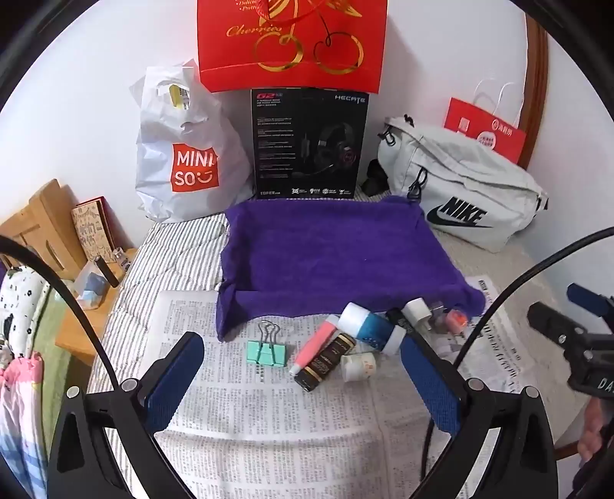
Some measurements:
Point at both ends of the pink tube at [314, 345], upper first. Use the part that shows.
[336, 316] and [290, 374]
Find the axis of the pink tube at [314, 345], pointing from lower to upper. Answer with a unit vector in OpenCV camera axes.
x=0.58, y=-0.55, z=0.59
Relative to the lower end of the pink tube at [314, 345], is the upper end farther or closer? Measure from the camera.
Farther.
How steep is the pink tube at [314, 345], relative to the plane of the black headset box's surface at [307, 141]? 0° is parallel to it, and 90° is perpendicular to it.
49 deg.
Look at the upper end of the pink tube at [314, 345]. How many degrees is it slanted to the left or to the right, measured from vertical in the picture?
38 deg to the right.
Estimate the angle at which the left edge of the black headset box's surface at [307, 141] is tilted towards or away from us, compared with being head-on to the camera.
5 deg towards us.
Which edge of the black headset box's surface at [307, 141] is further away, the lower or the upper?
The lower edge.
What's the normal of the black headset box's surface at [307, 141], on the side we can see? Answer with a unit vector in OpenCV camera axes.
x=0.09, y=0.68, z=-0.73
